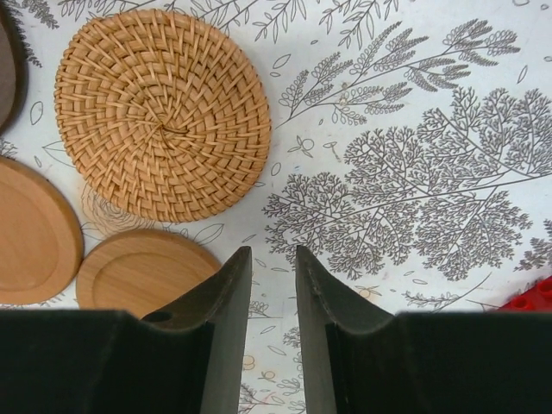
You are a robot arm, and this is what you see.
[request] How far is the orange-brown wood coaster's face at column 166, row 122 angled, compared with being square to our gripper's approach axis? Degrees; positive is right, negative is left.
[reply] 1
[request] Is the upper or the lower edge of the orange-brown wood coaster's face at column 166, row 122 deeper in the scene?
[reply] Lower
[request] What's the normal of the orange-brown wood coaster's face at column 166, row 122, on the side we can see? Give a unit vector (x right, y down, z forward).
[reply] x=0.01, y=0.39, z=-0.92
